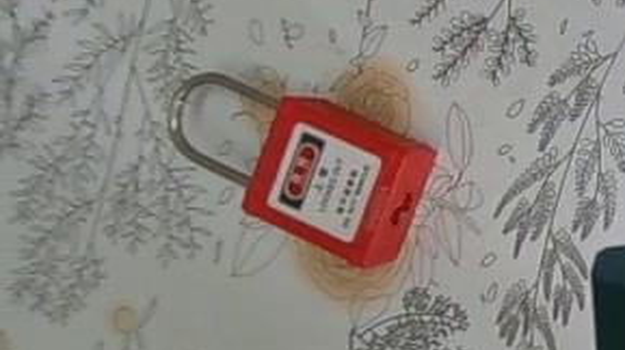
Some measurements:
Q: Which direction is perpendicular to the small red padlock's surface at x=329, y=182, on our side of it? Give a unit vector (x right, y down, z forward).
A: [-0.55, 0.03, -0.83]
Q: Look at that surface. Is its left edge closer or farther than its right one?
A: farther
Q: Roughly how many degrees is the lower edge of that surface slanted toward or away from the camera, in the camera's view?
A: away by 3°
